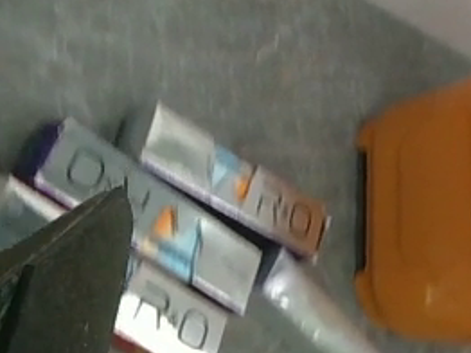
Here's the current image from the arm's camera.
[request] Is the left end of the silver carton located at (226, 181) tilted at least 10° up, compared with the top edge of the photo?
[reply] yes
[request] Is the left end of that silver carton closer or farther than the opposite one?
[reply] closer
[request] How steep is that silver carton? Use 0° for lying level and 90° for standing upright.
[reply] 1°
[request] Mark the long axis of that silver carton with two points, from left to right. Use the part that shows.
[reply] (126, 122) and (325, 238)
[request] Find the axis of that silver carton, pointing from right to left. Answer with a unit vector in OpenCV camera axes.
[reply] (-0.71, -0.42, -0.56)
